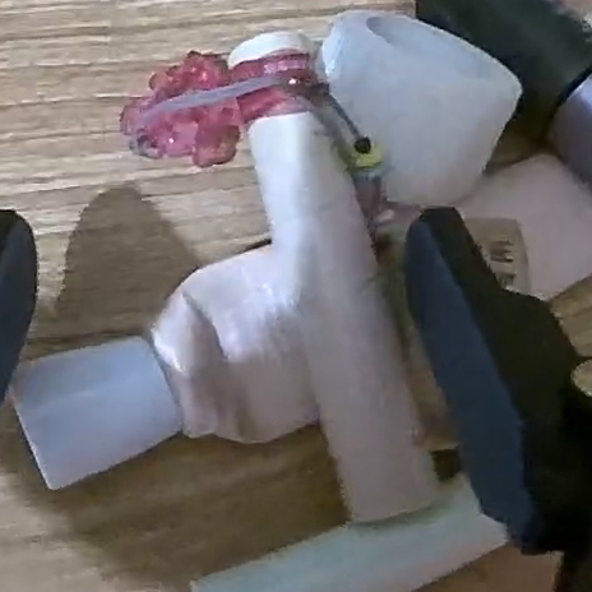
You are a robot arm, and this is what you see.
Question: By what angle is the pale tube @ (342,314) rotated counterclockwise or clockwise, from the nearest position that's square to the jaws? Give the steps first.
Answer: Ends: upper (283,110); lower (398,516)
Axis, lower to upper (right, down, forward): x=-0.27, y=-0.96, z=0.08
Fingers: x=-0.09, y=-0.57, z=0.82
Result: CCW by 18°

